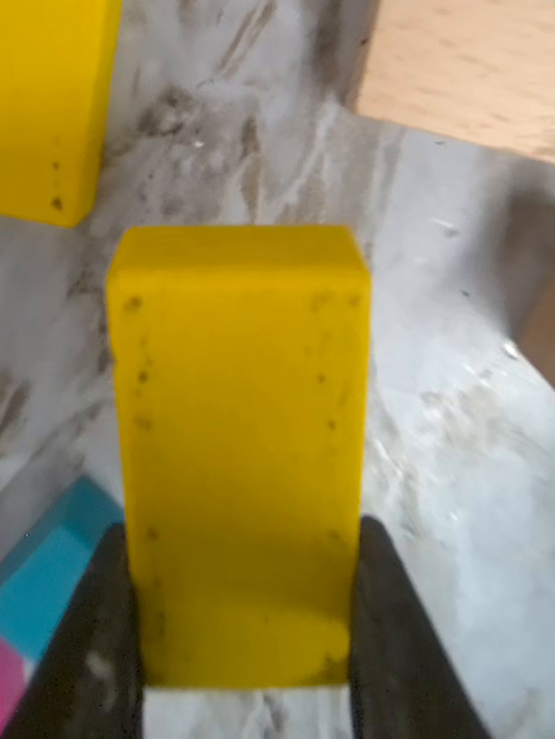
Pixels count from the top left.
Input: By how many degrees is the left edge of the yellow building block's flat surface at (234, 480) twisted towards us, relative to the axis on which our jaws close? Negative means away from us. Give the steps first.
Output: Normal (right, down, forward): (0.02, 0.53, -0.85)
Line between the fingertips: (1.00, -0.01, 0.05)
Result: -1
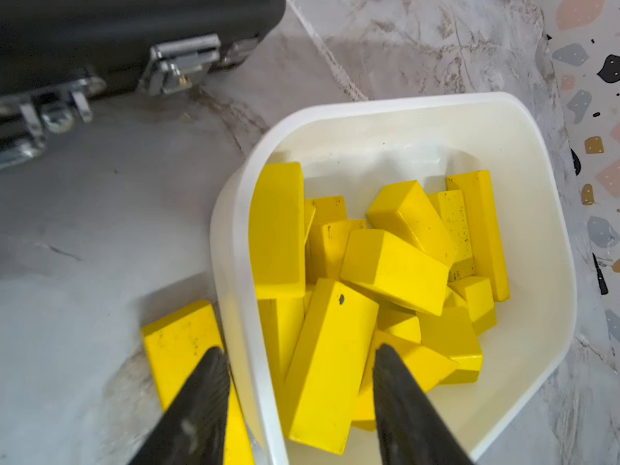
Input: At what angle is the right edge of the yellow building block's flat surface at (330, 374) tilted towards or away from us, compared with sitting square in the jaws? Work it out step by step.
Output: Normal (right, down, forward): (0.55, -0.01, -0.83)
Line between the fingertips: (1.00, -0.01, 0.02)
Result: 32° away from us
